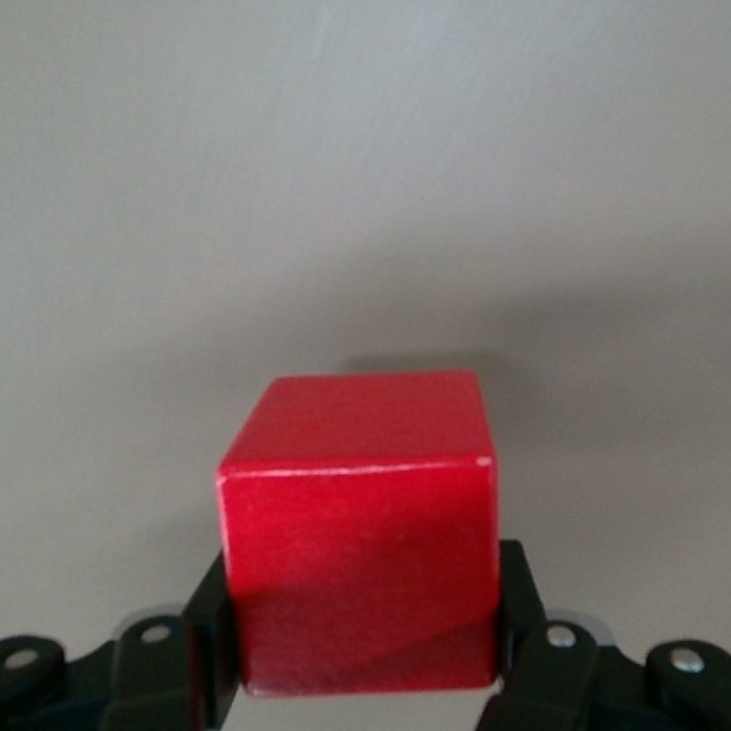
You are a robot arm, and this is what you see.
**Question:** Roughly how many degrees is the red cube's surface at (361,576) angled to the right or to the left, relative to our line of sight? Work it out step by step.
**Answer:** Normal (right, down, forward): x=-0.07, y=0.28, z=-0.96
Result: 5° to the left

